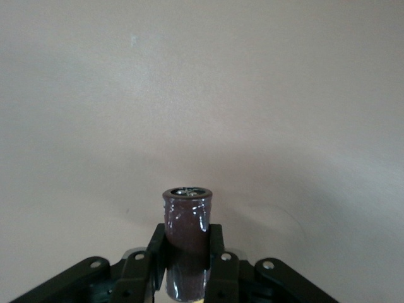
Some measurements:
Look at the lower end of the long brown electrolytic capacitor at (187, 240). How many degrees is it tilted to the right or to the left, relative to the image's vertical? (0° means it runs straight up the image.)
1° left
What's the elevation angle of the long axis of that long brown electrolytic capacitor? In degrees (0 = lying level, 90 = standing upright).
1°
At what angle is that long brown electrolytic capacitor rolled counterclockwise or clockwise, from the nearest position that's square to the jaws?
3° CW
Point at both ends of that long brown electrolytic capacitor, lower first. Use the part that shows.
(185, 301) and (188, 187)
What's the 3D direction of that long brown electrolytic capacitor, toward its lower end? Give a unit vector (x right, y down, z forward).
(-0.03, 1.00, 0.05)
